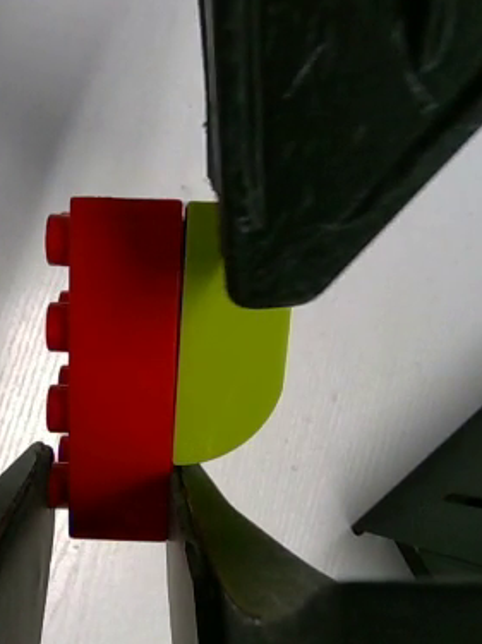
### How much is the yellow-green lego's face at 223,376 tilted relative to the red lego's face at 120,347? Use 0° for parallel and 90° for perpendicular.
2 degrees

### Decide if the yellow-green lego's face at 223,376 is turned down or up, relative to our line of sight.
down

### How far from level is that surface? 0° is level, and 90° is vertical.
27 degrees

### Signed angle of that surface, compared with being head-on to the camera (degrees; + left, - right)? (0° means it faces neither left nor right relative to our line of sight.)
-5

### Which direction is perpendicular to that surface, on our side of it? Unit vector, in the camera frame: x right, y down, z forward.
[0.11, 0.16, -0.98]

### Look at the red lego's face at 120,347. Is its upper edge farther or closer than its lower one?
closer

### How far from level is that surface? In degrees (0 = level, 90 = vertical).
26 degrees

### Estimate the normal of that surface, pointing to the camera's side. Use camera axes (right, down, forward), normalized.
[0.10, 0.12, -0.99]

